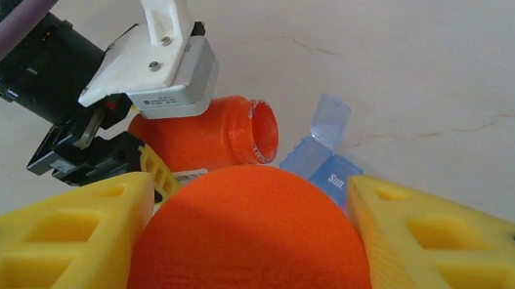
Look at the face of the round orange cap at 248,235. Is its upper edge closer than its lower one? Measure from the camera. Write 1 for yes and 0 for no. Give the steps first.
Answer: Normal (right, down, forward): [0.04, -0.46, -0.89]
Result: 0
